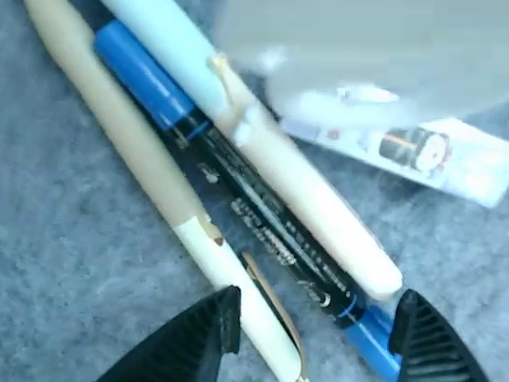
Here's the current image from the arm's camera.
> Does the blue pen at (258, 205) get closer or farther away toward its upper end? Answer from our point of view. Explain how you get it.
Ends: upper (101, 29); lower (408, 372)
Axis, lower to upper (right, down, forward): x=-0.65, y=-0.73, z=-0.23
Result: Closer.
